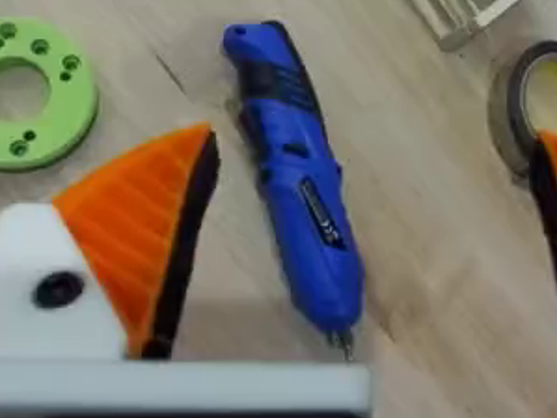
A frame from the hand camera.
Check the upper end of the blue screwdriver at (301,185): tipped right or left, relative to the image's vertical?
Left.
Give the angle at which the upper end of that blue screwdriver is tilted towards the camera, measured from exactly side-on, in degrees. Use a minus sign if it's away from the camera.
-5
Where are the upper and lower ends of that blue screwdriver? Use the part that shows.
(260,18) and (344,360)
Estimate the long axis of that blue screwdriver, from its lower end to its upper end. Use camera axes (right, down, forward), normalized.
x=-0.24, y=-0.97, z=0.06
